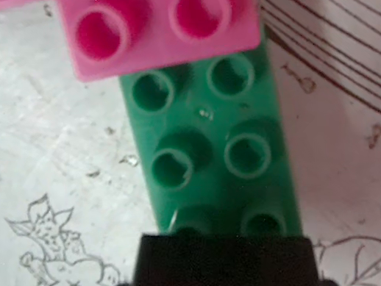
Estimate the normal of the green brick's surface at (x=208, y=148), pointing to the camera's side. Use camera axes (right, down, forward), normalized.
[-0.13, 0.41, -0.90]

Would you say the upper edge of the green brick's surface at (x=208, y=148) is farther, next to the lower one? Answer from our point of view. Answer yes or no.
no

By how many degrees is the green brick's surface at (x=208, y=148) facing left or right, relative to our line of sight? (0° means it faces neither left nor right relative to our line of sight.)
left by 6°

